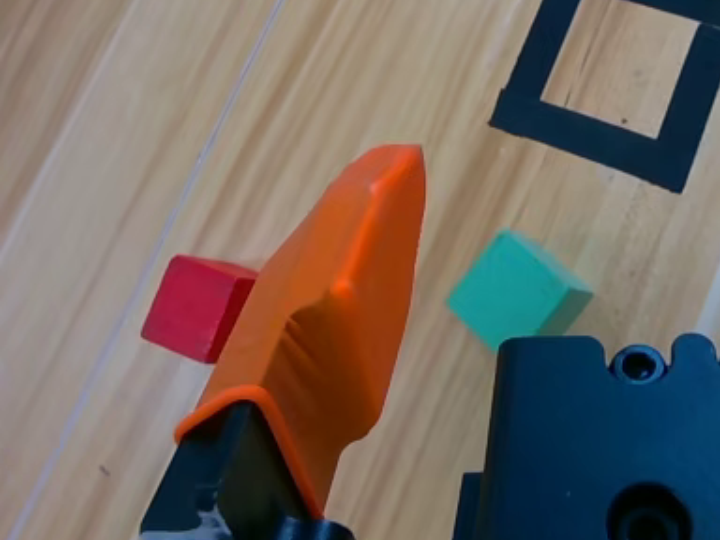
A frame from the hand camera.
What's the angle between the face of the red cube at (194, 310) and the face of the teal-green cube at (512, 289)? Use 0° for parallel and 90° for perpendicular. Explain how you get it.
Normal (right, down, forward): (-0.53, -0.12, -0.84)
Other normal: (-0.52, -0.12, -0.84)
Result: 1°
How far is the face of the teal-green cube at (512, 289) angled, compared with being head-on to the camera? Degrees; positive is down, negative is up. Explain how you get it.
Normal (right, down, forward): (-0.52, -0.12, -0.84)
Result: -5
